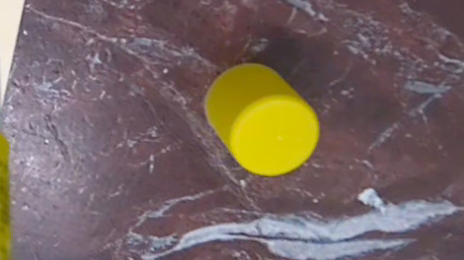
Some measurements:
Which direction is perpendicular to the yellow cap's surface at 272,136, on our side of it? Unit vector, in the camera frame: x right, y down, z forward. [0.29, 0.41, -0.86]
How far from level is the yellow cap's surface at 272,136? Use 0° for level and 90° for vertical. 2°
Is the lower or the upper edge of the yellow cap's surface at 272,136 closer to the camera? The upper edge
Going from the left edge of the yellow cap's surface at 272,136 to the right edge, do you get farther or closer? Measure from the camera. Farther
